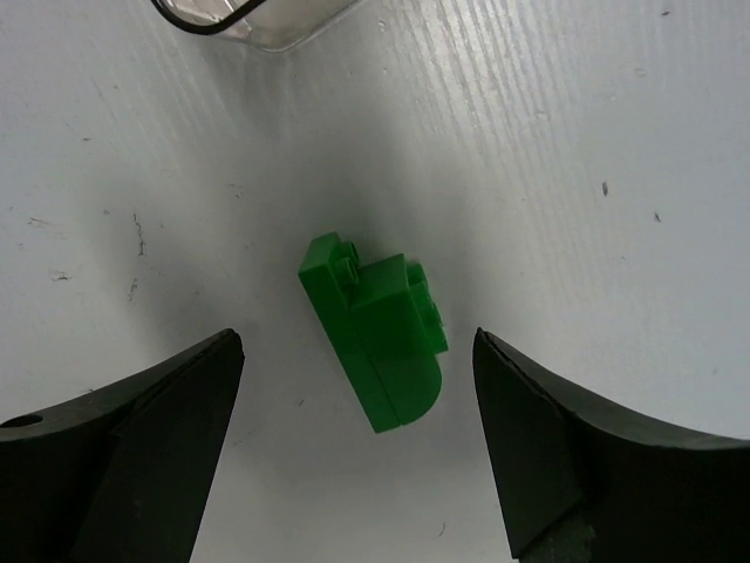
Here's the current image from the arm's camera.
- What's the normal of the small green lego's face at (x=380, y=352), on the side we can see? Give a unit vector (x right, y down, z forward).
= (-0.02, 0.38, -0.92)
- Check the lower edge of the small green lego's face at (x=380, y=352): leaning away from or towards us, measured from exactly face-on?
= Away
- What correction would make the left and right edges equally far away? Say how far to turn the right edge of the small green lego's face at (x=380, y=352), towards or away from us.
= Turn it 1° away from us
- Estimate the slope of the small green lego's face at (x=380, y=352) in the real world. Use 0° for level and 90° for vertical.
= 1°
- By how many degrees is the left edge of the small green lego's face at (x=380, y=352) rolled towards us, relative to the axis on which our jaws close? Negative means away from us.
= -1
